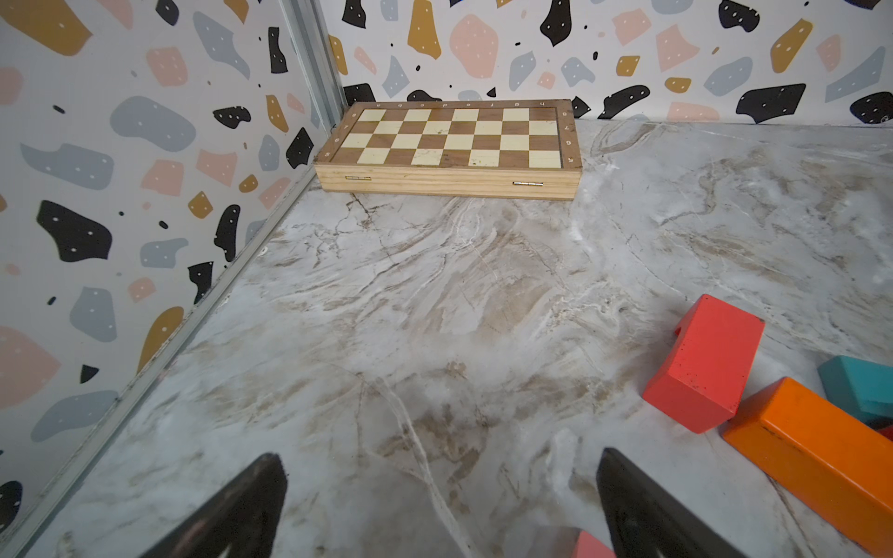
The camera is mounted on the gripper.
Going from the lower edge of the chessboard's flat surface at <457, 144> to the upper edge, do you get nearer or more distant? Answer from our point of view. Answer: More distant
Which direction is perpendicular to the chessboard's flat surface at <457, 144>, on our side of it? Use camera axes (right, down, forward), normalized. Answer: [-0.04, -0.66, -0.75]
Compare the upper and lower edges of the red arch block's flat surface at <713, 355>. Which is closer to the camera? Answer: The lower edge
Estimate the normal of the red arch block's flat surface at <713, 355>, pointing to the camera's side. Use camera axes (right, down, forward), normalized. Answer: [-0.04, -0.66, -0.75]
